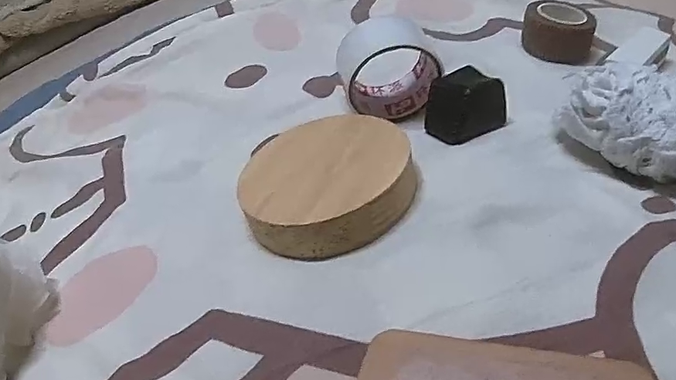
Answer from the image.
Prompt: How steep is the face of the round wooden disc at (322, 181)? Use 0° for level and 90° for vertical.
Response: 1 deg

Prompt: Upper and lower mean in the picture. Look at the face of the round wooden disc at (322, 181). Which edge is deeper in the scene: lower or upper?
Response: upper

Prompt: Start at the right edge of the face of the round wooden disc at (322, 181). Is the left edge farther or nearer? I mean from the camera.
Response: farther

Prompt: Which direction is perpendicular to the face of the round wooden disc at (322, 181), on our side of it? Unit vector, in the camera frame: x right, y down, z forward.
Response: [-0.22, -0.75, -0.63]

